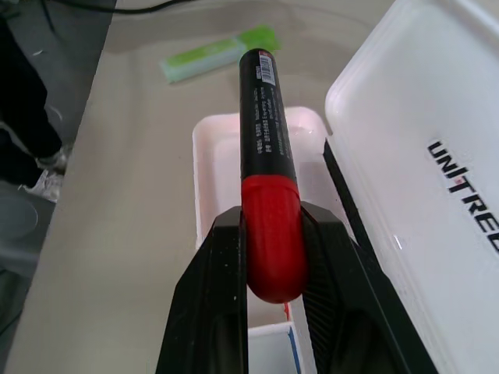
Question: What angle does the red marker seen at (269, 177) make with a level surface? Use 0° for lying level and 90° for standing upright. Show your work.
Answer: Ends: lower (282, 302); upper (255, 49)
Axis, upper to lower (right, down, forward): (0.04, 0.76, -0.65)
Up: (-0.03, -0.58, -0.82)
Result: 6°.

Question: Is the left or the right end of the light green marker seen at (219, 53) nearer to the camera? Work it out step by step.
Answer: Ends: right (275, 31); left (164, 74)
Axis, left to right (right, down, forward): (0.88, -0.44, 0.21)
Result: The left end.

